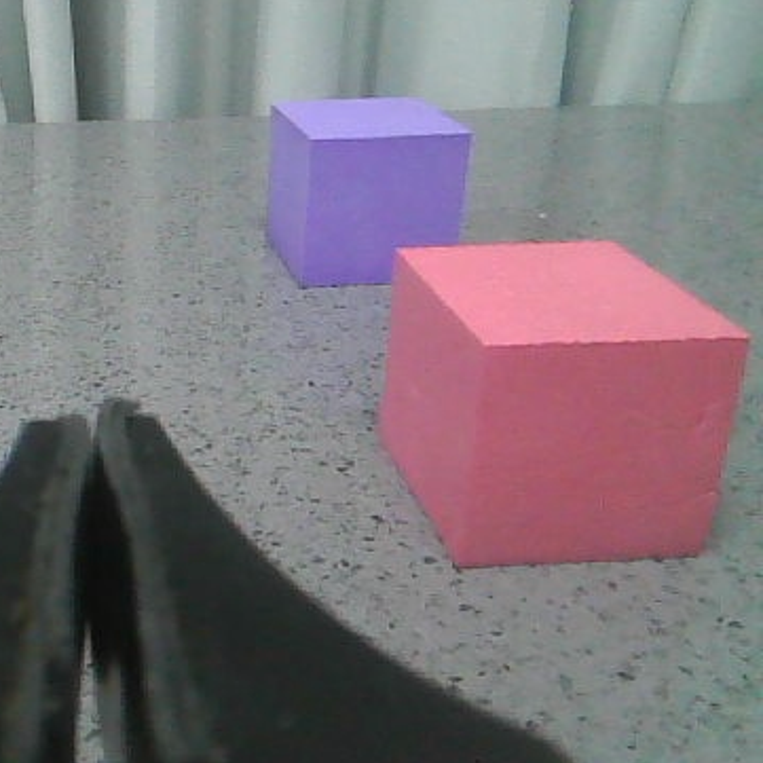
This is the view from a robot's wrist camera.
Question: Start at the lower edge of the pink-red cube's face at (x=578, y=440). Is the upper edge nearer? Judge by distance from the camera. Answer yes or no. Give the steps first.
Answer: Normal (right, down, forward): x=0.27, y=0.47, z=-0.84
Result: yes

